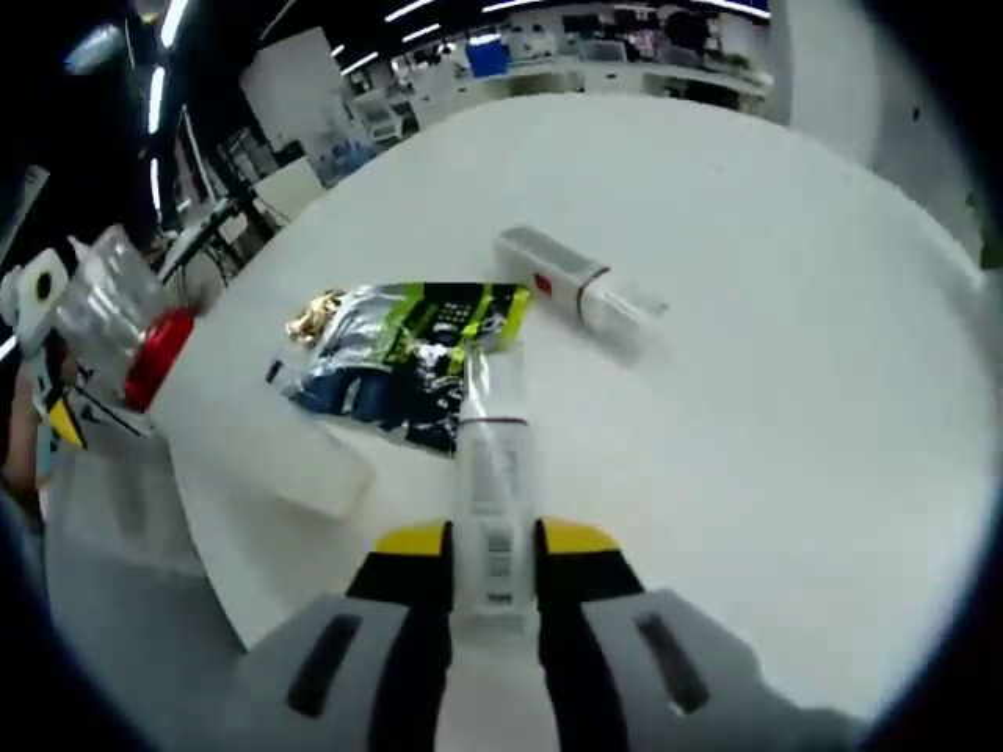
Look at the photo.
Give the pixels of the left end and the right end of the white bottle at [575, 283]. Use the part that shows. [497, 236] and [650, 335]
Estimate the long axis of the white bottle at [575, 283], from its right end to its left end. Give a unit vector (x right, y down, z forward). [-0.58, -0.61, 0.54]
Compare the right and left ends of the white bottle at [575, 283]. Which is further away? the left end
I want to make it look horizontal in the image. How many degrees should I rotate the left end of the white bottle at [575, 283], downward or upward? turn it 33 degrees downward
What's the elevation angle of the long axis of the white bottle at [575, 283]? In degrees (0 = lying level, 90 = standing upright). 2 degrees
